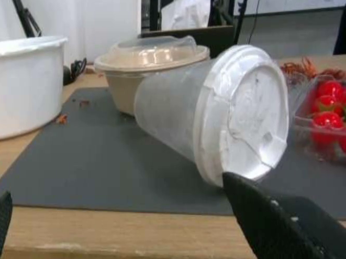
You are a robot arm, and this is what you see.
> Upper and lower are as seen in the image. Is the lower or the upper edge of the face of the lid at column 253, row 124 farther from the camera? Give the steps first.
Normal (right, down, forward): (0.59, 0.15, -0.79)
Result: Lower
